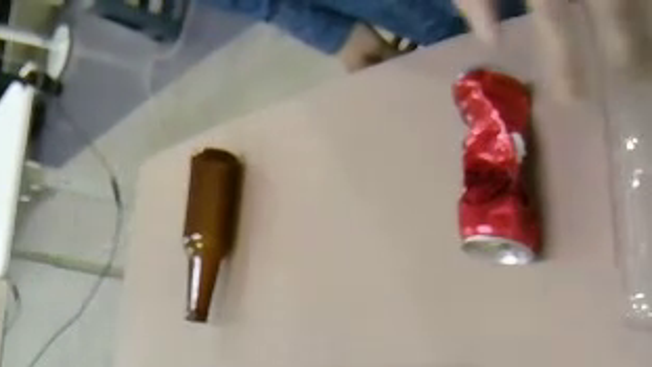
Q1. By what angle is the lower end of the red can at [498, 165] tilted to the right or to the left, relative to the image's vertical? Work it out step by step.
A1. Ends: lower [499, 262]; upper [492, 68]
Result: To the right by 2°.

